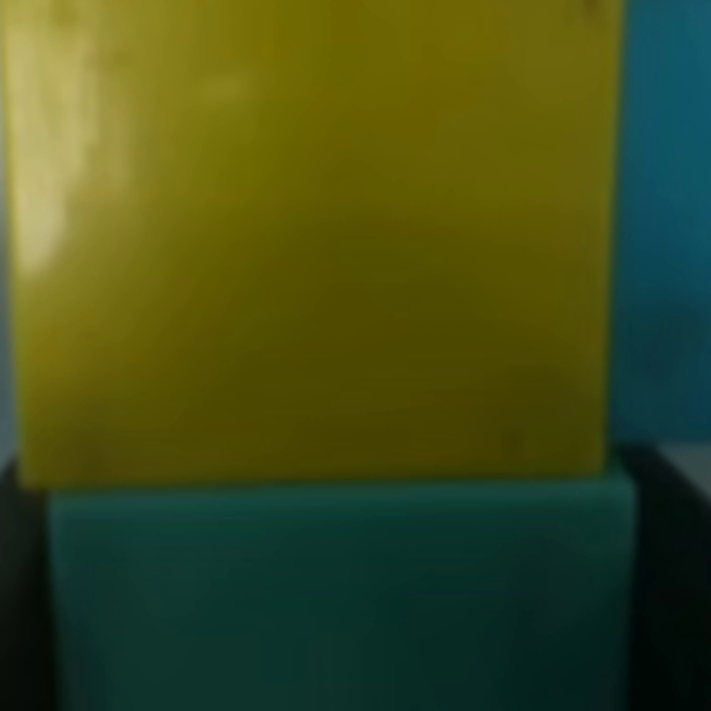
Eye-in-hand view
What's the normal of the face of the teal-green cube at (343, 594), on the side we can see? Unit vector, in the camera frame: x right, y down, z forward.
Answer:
(0.07, 0.42, -0.91)
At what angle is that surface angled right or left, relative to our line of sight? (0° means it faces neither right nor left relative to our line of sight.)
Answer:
4 degrees right
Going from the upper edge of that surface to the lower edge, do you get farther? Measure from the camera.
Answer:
Yes
